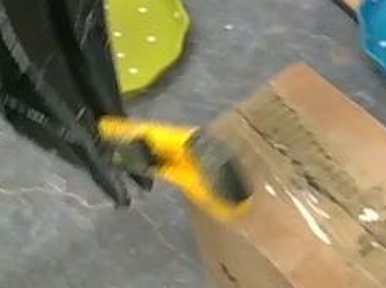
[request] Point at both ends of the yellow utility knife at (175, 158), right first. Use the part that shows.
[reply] (256, 190) and (96, 127)
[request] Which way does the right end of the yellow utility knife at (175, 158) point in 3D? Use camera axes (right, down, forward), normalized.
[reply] (0.56, 0.20, -0.80)
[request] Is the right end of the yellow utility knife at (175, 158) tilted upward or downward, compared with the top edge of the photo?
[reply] Down.
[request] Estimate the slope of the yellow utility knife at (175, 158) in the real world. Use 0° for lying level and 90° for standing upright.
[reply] 28°.
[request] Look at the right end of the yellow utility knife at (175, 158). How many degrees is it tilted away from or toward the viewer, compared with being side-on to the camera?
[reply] Toward by 56°.
